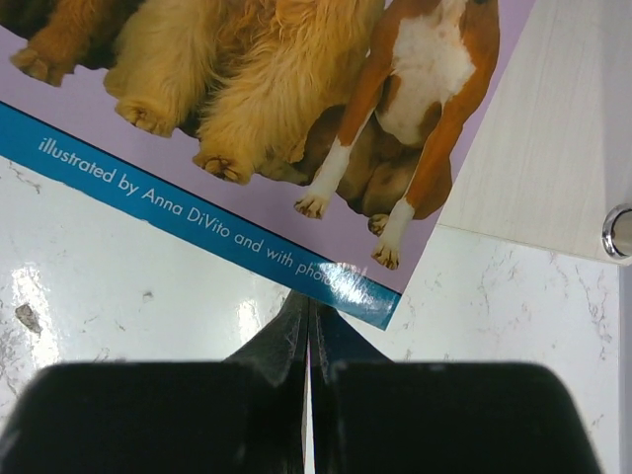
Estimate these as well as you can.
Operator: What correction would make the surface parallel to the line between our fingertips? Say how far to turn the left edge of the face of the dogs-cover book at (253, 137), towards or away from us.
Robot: Turn it 11 degrees away from us
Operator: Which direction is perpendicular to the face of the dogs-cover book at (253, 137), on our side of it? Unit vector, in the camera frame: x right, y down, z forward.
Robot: (0.20, 0.07, -0.98)
